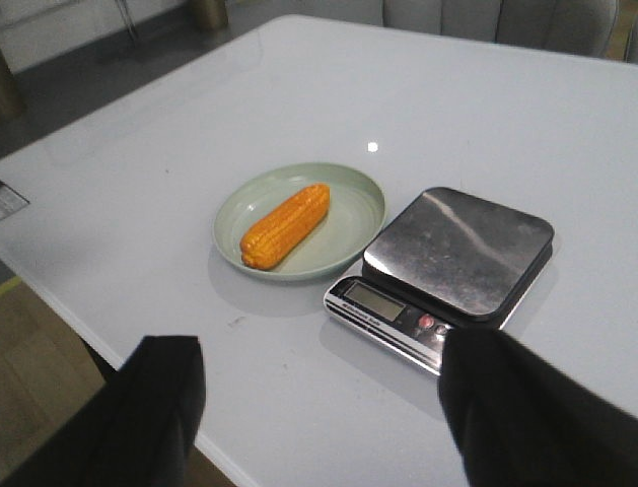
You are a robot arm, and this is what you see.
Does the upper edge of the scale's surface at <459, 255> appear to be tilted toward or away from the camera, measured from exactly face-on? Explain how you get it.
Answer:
Normal (right, down, forward): (-0.13, -0.73, -0.67)
Result: away
